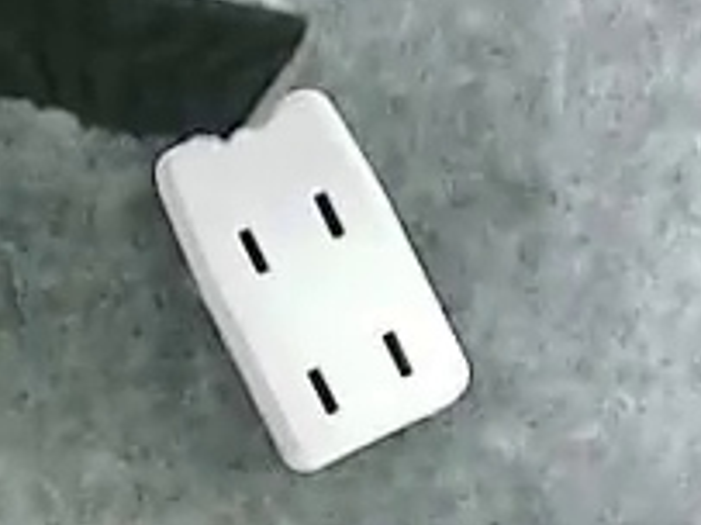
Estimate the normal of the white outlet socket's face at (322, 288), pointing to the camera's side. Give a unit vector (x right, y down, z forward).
[0.06, -0.17, -0.98]
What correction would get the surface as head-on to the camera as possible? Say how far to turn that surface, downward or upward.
turn it 9° down
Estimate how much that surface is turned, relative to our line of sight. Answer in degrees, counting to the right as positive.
3
